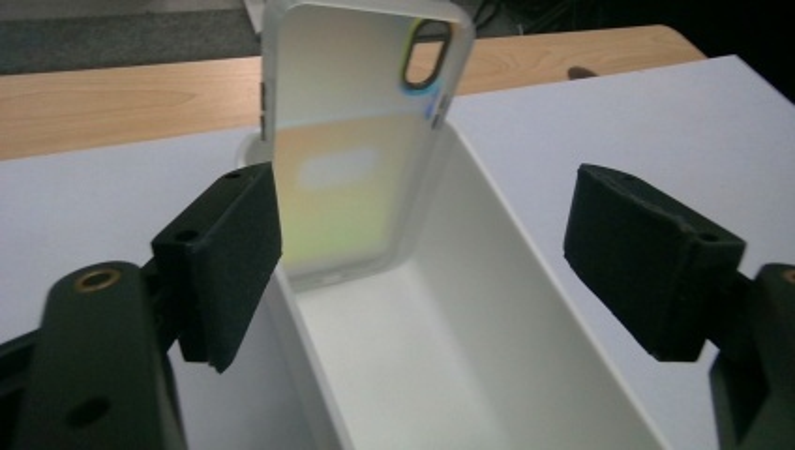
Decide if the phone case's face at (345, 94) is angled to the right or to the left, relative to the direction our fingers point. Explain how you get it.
Normal (right, down, forward): (0.39, 0.77, -0.51)
Fingers: (0.00, -0.30, 0.95)
Result: To the right.
